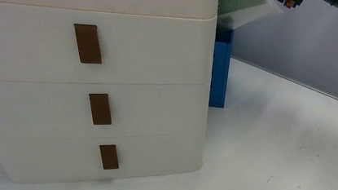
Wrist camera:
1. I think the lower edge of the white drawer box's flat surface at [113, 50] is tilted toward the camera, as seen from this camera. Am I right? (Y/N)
N
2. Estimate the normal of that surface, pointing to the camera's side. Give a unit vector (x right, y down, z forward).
[0.10, 0.51, -0.86]
